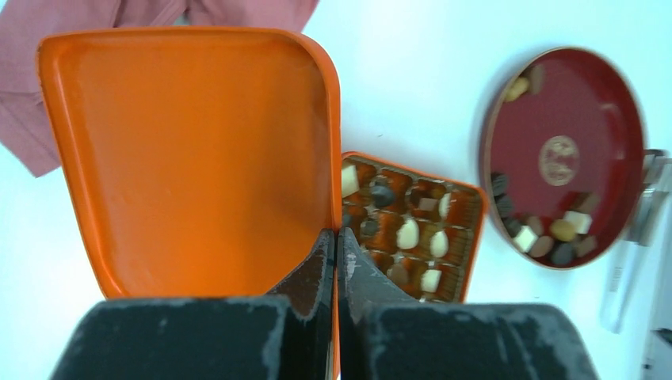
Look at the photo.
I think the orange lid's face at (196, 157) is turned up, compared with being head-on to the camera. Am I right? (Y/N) N
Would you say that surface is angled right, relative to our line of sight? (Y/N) N
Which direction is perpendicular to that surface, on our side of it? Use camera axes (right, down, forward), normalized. (-0.16, 0.34, -0.93)
